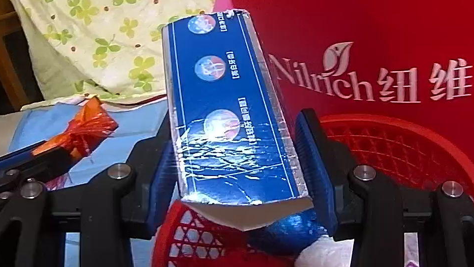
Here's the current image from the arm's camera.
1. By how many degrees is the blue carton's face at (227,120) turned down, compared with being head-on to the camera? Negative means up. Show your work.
Normal (right, down, forward): (-0.06, -0.39, -0.92)
Result: -26
